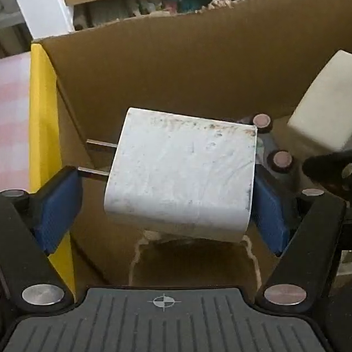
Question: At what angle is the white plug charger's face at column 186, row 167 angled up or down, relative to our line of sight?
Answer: Up by 26 degrees

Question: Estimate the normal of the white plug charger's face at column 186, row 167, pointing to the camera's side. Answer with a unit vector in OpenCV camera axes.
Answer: [0.03, -0.42, -0.91]

